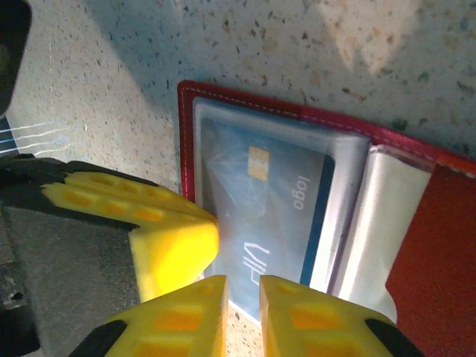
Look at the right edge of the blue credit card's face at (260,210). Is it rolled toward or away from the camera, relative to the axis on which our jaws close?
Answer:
toward
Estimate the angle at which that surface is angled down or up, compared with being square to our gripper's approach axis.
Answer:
2° up
